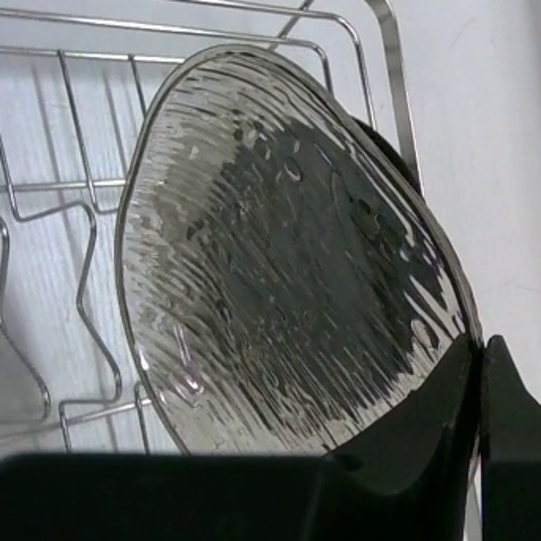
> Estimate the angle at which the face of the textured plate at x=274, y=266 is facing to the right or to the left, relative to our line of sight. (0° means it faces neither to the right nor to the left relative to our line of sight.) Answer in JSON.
{"direction": "left", "degrees": 46}
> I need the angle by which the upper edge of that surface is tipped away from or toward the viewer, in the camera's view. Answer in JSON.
{"direction": "toward", "degrees": 11}
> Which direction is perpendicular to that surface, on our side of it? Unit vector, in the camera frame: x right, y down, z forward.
x=-0.72, y=0.14, z=-0.68
